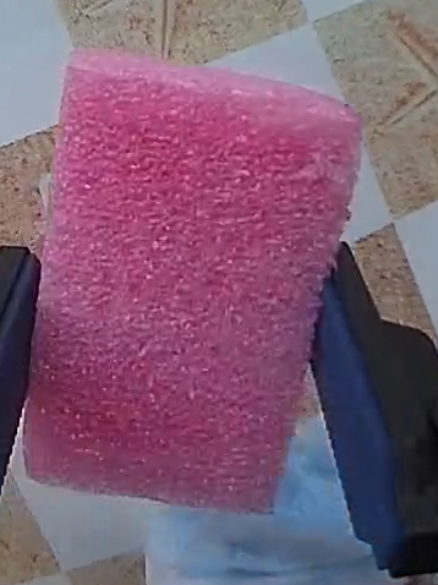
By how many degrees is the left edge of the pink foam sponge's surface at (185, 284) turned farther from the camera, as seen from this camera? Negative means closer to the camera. -2
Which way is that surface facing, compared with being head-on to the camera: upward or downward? downward
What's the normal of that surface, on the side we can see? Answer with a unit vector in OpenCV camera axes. (0.07, 0.33, -0.94)
